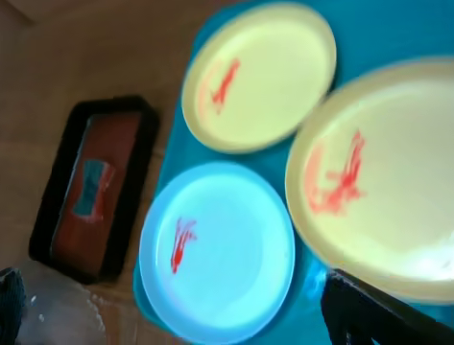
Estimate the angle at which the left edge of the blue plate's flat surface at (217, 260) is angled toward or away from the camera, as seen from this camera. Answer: 29° away from the camera
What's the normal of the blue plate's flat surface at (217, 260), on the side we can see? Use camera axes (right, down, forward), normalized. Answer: (-0.46, -0.27, -0.84)
